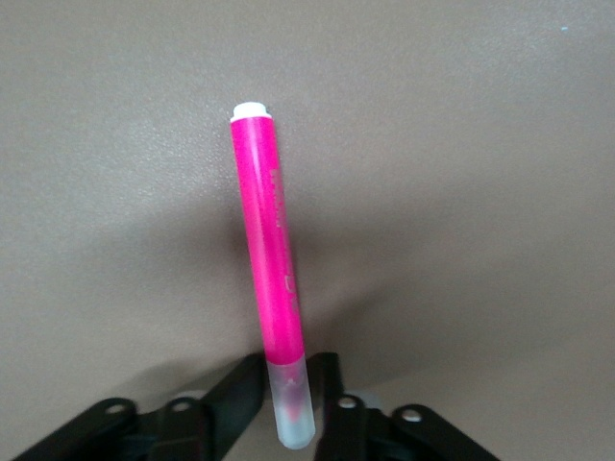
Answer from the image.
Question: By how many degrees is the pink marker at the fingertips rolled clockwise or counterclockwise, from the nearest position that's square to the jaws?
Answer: 6 degrees counterclockwise.

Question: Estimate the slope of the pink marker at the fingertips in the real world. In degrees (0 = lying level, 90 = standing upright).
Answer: 0 degrees.

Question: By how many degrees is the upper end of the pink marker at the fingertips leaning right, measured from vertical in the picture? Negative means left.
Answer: -8

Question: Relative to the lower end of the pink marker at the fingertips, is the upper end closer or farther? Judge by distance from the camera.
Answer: Closer.

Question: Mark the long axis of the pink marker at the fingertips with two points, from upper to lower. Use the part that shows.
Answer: 248,102 and 297,448

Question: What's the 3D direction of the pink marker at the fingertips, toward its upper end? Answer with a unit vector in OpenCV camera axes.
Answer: [-0.12, -0.98, -0.14]

